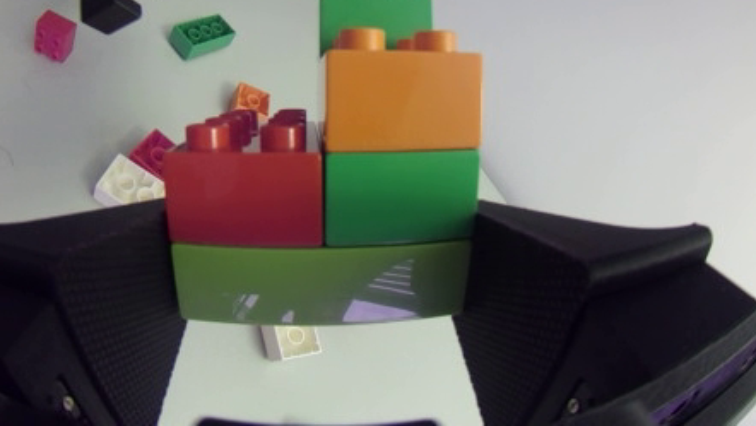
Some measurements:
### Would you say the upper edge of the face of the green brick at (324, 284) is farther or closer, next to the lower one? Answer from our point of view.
closer

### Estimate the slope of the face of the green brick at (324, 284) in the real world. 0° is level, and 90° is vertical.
56°

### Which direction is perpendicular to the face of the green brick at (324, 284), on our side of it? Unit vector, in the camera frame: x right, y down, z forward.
(0.18, 0.32, -0.93)

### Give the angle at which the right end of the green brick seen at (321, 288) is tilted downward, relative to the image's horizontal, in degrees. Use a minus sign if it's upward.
-1

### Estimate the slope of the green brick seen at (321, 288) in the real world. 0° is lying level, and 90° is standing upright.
32°

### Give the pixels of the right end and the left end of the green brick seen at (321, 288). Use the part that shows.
(472, 276) and (169, 281)

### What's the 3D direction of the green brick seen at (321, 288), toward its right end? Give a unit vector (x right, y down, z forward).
(0.98, -0.04, 0.17)

